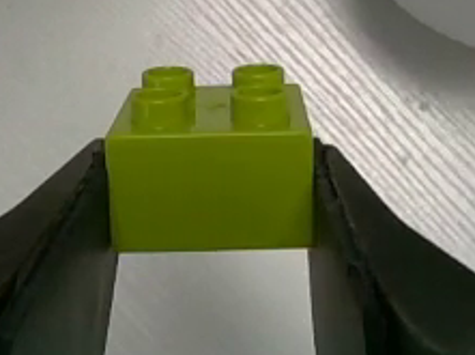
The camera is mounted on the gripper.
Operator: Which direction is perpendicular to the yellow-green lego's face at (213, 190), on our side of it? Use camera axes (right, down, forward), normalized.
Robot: [-0.01, 0.35, -0.94]
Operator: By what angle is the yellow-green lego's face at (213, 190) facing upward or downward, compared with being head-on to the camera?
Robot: downward by 21 degrees
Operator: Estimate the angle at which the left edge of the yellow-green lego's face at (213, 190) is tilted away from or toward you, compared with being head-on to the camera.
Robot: away from me by 2 degrees
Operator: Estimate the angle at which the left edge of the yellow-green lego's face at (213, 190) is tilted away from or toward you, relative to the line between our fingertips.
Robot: toward me by 1 degree
